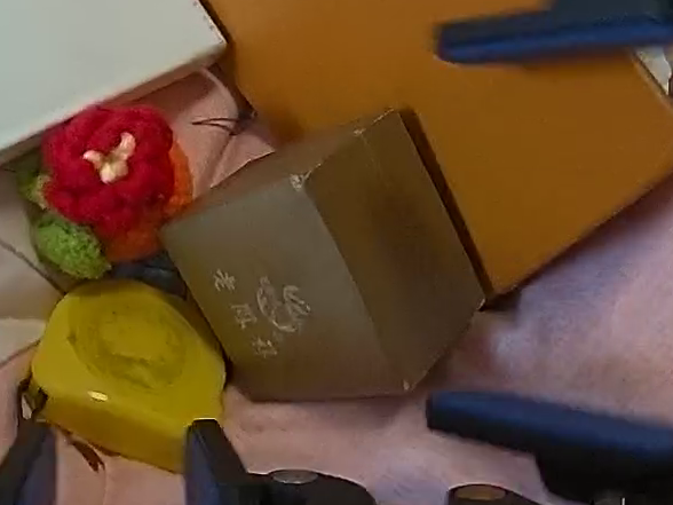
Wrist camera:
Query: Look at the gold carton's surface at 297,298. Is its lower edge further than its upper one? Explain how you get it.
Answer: Normal (right, down, forward): [-0.48, 0.43, -0.76]
Result: Yes.
